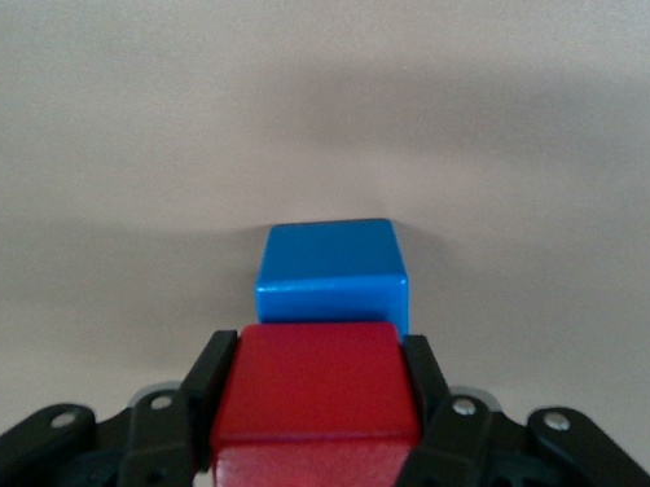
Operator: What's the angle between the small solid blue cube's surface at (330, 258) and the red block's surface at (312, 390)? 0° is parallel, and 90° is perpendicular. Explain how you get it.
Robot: Normal (right, down, forward): (-0.06, -0.89, -0.46)
Other normal: (-0.02, -0.88, -0.47)
Result: 3 degrees
